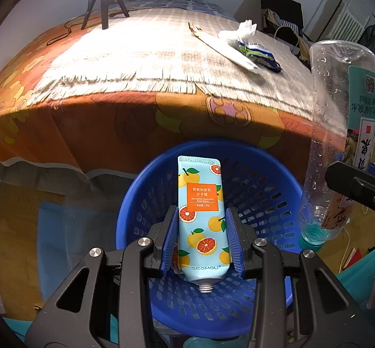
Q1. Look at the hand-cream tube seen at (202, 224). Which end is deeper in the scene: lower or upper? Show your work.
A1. Ends: lower (206, 292); upper (199, 154)
Axis, upper to lower (right, down, forward): (0.00, 0.85, -0.53)
Result: the upper end

